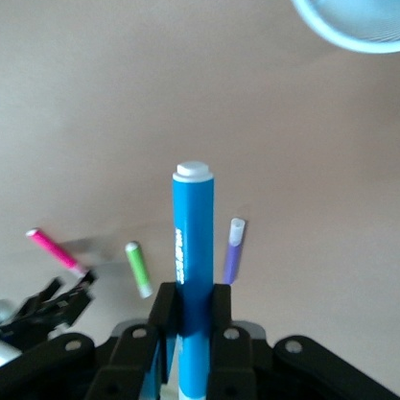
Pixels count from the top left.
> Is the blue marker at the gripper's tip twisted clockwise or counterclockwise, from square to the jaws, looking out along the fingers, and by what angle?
CW by 1 degree
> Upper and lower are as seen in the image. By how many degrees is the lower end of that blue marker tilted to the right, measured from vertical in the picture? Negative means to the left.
0
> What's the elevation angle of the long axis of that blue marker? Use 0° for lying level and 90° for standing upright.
26 degrees
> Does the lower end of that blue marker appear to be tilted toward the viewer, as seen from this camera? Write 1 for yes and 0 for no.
0
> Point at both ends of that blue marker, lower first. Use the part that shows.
x=194, y=399 and x=193, y=161
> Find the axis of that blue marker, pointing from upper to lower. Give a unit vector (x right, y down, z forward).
(0.00, 0.96, 0.29)
